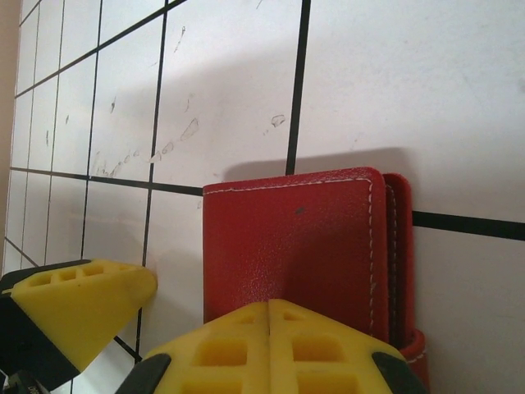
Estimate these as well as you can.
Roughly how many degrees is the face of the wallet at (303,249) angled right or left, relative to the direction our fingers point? 39° left
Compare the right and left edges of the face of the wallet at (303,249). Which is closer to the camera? The right edge
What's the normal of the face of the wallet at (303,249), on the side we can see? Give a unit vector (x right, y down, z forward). x=-0.60, y=0.02, z=-0.80
